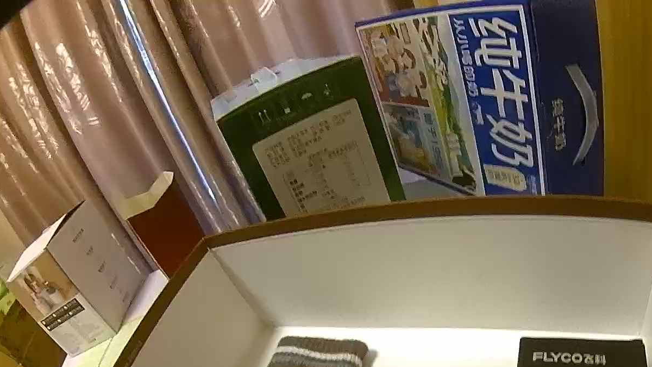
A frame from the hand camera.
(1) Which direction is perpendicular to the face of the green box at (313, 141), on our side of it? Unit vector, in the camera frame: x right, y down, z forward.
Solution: x=0.27, y=0.28, z=-0.92
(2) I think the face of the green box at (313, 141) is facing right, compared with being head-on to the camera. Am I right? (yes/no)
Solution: Yes.
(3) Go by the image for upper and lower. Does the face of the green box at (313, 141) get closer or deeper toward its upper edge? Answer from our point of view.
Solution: Closer.
